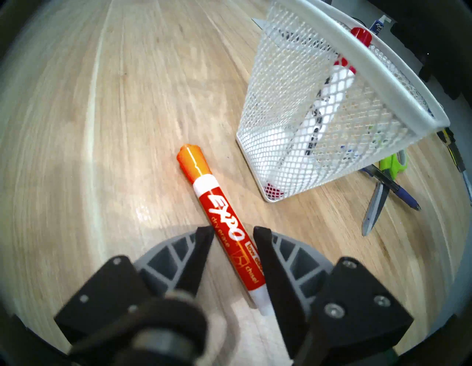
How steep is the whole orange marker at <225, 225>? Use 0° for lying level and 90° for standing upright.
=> 0 degrees.
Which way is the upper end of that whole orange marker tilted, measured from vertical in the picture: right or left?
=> Left.
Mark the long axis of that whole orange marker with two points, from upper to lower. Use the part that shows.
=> <183, 145> and <273, 312>
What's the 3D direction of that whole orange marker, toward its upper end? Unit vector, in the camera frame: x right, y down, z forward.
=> x=-0.49, y=-0.84, z=0.25
